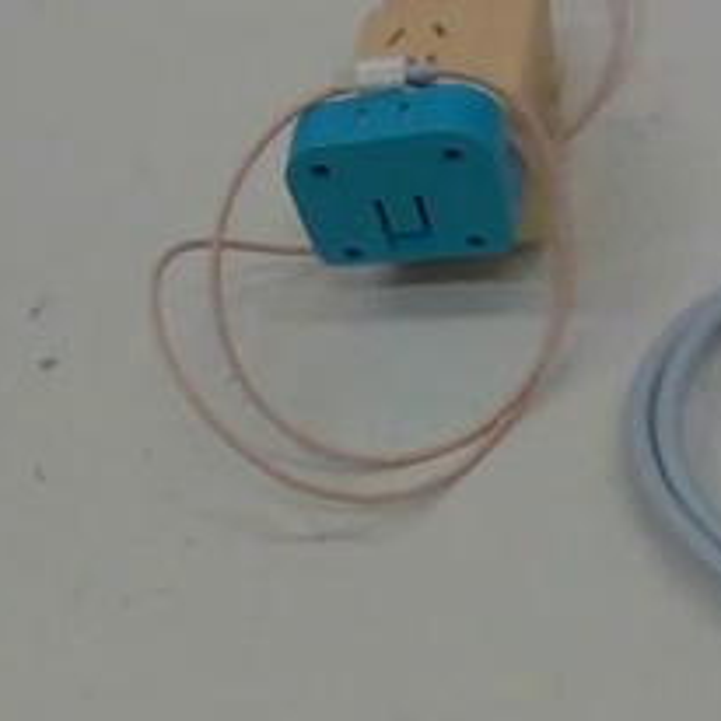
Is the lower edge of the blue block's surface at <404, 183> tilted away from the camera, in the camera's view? Yep.
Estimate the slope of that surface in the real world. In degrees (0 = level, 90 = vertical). 87 degrees.
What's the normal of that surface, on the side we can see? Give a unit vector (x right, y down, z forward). [-0.12, 0.75, -0.65]
